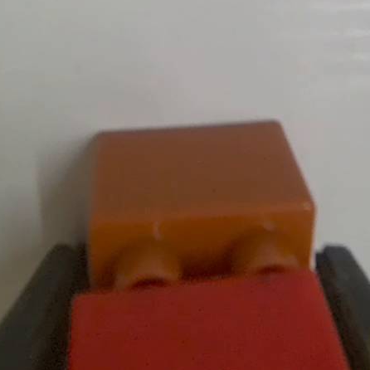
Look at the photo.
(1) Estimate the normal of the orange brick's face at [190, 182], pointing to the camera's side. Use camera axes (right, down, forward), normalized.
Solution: (0.01, -0.73, -0.68)
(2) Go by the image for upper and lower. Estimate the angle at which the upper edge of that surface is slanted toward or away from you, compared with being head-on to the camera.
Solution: Away from me by 47 degrees.
